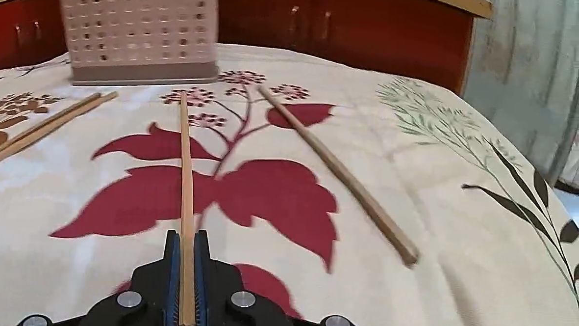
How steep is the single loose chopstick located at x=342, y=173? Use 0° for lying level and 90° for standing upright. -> 1 degree
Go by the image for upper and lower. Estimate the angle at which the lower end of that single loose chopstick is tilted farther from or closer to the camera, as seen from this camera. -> Closer to the camera by 47 degrees
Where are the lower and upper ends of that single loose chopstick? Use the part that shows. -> x=415, y=264 and x=259, y=88
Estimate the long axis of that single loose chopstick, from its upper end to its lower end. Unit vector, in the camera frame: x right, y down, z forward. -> (0.41, 0.54, -0.74)
